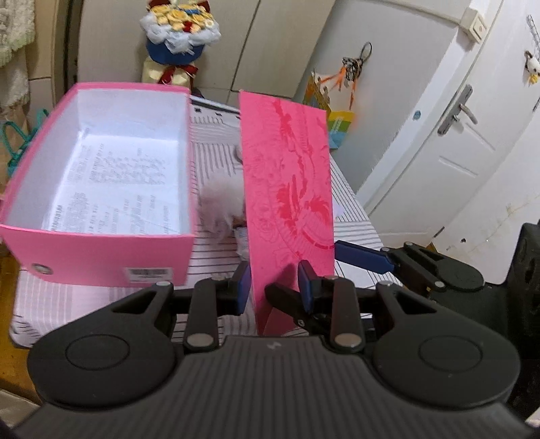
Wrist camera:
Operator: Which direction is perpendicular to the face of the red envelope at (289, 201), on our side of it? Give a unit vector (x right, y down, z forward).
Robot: x=0.58, y=-0.01, z=-0.81
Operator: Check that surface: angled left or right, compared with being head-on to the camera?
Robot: right
